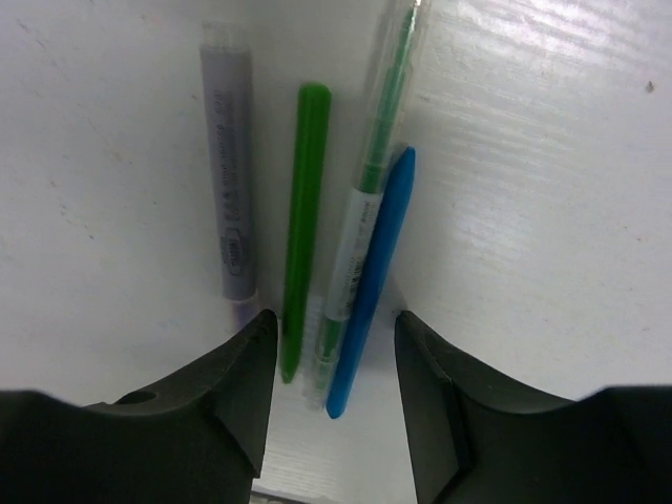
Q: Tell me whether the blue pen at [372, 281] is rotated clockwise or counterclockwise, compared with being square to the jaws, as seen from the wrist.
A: Clockwise.
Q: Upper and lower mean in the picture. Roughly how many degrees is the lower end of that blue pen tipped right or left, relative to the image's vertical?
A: Left by 16°.
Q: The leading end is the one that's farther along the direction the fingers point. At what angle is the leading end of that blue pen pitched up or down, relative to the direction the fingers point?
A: Up by 75°.
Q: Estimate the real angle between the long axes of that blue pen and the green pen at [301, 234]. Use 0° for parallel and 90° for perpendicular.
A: 3°.
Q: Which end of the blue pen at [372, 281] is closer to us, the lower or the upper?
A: Upper.
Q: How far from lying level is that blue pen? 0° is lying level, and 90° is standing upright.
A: 1°.
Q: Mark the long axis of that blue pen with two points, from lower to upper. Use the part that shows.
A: [332, 418] and [410, 147]
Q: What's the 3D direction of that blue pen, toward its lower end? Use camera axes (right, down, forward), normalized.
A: x=-0.18, y=0.83, z=0.53
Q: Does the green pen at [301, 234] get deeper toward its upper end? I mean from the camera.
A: No.
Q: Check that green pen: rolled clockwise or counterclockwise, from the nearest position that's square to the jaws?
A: Clockwise.
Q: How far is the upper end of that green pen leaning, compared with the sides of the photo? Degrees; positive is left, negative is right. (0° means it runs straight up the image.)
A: -5
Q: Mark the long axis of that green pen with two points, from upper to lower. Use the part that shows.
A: [315, 83] and [288, 382]
